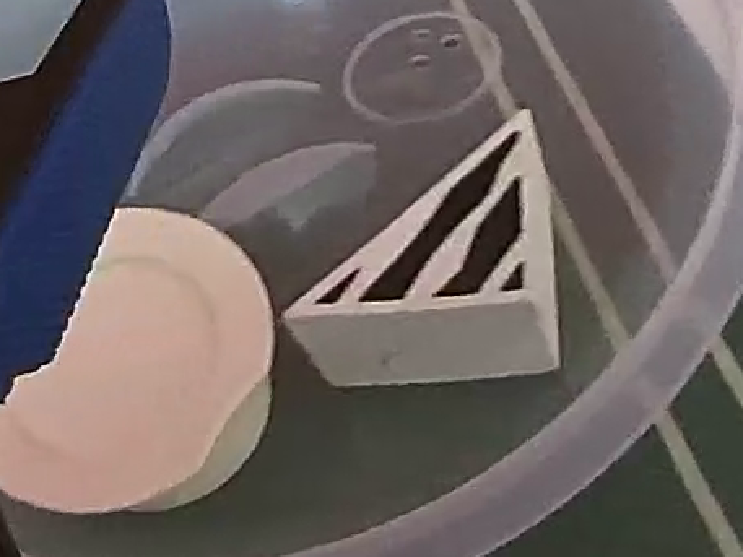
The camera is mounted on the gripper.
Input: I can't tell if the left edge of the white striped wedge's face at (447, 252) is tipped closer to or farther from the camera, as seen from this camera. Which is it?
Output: Farther.
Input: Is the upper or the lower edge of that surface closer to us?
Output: Lower.
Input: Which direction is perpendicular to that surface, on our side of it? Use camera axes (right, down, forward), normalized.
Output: (-0.27, -0.53, -0.80)
